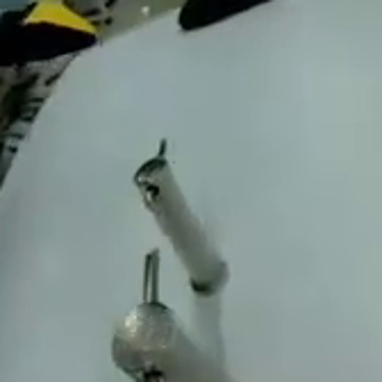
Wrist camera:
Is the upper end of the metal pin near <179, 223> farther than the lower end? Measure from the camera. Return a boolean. false
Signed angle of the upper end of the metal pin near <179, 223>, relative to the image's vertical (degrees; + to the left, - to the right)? 31
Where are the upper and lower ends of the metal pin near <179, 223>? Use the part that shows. <142, 158> and <220, 287>
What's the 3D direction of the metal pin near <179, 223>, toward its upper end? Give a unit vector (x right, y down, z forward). (-0.42, -0.71, -0.57)
